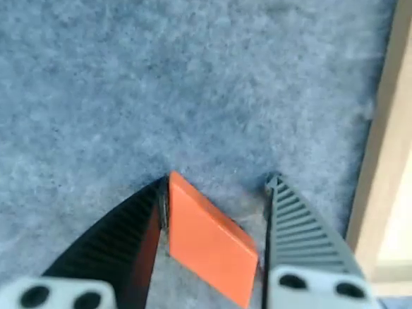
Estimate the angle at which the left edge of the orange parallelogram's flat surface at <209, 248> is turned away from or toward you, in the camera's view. 0°.
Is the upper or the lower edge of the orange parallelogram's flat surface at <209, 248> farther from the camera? The lower edge.
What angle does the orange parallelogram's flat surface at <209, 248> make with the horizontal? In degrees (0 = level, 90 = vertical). 2°.
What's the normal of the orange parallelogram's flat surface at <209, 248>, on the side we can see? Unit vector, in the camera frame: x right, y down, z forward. (-0.01, 0.48, -0.88)
